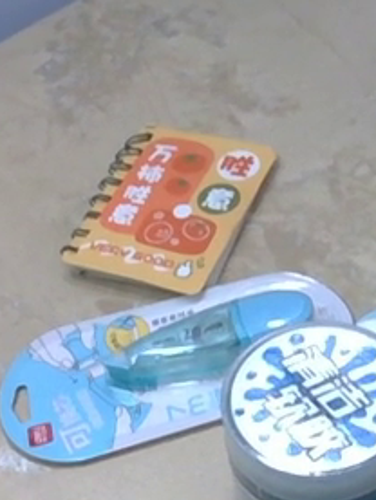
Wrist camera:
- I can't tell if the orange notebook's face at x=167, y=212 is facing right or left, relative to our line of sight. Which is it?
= left
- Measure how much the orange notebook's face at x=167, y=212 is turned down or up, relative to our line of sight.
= up by 45 degrees
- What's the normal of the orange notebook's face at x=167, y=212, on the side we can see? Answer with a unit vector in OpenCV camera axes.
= (-0.11, -0.67, -0.73)
